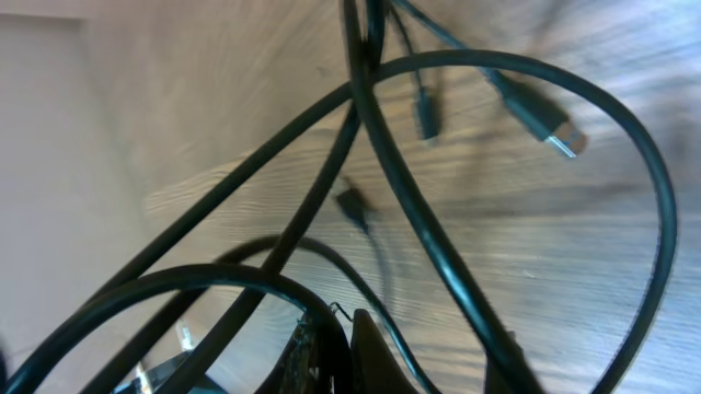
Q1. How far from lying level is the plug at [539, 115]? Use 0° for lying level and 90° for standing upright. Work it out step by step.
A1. Ends: right [580, 152]; left [500, 80]
Axis, left to right (right, down, forward): (0.62, 0.74, -0.26)
Up: (-0.71, 0.28, -0.65)
Result: 4°

